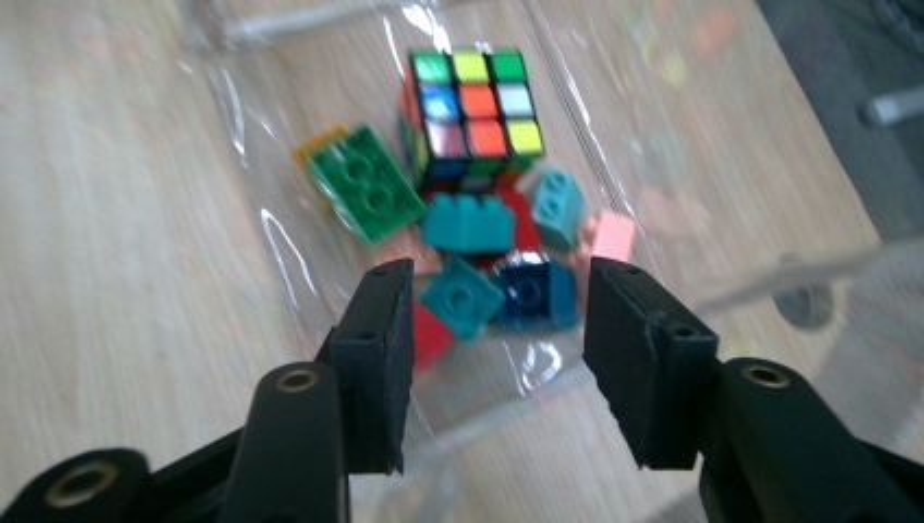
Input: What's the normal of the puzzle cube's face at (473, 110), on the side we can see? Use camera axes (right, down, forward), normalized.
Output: [0.23, -0.22, -0.95]
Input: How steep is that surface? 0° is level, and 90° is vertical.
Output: 1 degree
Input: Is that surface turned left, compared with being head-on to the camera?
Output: no
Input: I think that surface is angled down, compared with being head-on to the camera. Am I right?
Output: no
